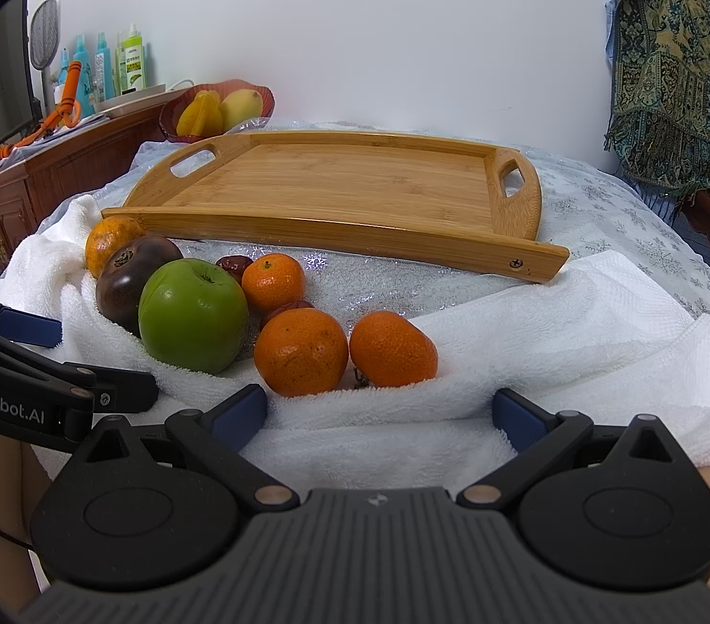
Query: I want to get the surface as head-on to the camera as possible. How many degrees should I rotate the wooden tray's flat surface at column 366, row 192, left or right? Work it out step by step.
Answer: Normal (right, down, forward): x=-0.03, y=-0.77, z=-0.64
Result: turn it right by 1 deg
